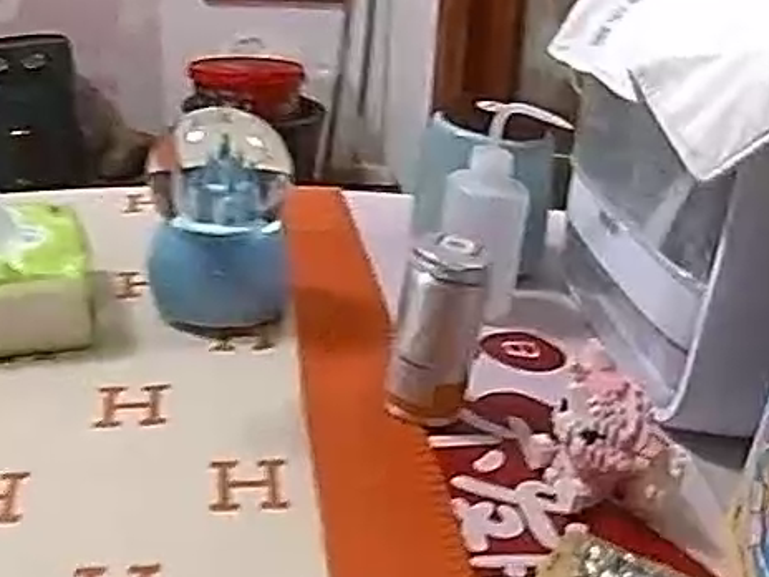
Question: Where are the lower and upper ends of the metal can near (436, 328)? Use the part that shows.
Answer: (415, 422) and (455, 234)

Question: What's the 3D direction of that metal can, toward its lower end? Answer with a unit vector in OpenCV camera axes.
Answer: [-0.18, 0.92, 0.35]

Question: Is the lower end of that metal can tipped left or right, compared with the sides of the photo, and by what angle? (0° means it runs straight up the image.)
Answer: 12 deg left

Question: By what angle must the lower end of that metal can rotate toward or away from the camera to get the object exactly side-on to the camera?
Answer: turn it 22 deg toward the camera

